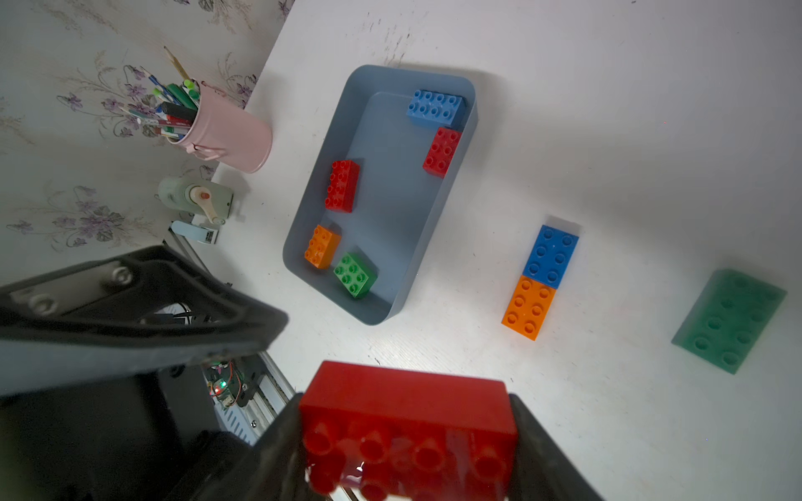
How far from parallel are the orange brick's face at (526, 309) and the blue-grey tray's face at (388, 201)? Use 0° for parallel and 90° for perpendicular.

2 deg

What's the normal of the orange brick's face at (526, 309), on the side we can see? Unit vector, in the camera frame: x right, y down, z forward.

(-0.47, -0.14, -0.87)

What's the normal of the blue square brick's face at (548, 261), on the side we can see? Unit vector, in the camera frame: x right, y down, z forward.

(-0.46, -0.22, -0.86)

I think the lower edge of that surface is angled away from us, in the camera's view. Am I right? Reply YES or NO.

NO

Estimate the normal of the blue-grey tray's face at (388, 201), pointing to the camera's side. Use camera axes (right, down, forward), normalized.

(-0.45, -0.15, -0.88)

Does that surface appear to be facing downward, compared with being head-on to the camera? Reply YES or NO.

NO

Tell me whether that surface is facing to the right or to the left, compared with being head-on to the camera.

left

